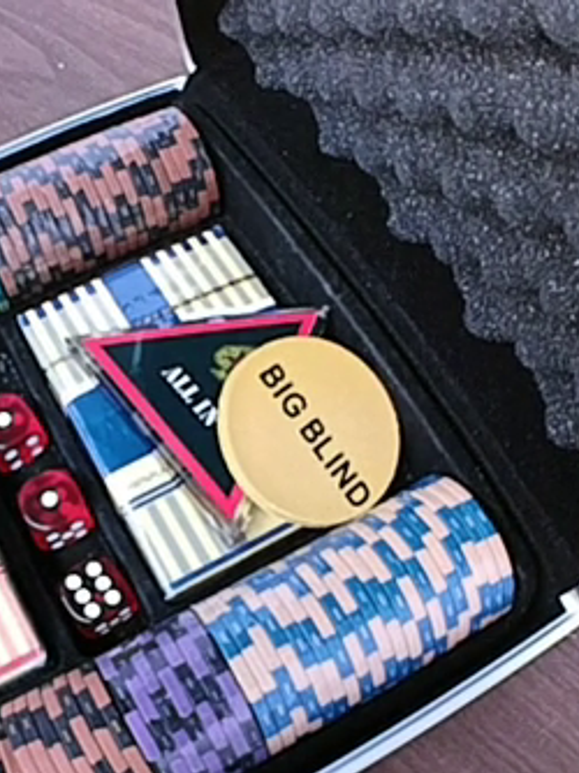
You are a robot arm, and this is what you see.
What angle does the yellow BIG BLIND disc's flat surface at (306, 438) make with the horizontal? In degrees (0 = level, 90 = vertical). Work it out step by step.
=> Normal (right, down, forward): x=0.38, y=-0.29, z=-0.88
Up: x=0.11, y=-0.47, z=-0.88
Result: 18°
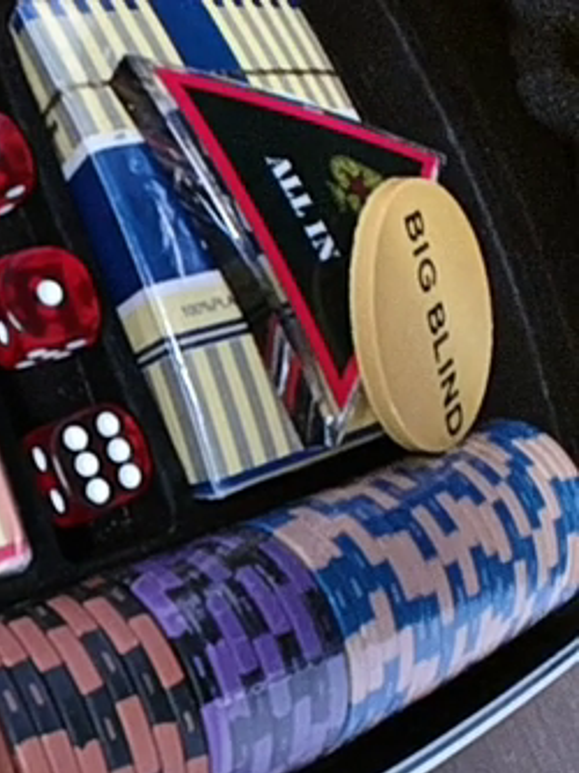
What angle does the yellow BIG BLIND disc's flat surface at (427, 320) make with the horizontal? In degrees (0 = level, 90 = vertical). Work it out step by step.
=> Normal (right, down, forward): x=0.75, y=0.04, z=-0.66
Up: x=0.59, y=-0.20, z=-0.78
Result: 18°
